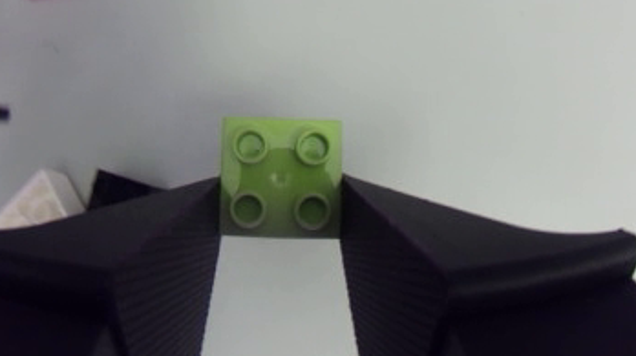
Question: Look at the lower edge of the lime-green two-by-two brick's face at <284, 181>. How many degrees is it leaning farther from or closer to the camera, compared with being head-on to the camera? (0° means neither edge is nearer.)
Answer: Farther from the camera by 2°.

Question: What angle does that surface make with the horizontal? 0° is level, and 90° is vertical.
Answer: 13°.

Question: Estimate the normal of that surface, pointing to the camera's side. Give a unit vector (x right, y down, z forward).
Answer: [0.04, 0.03, -1.00]

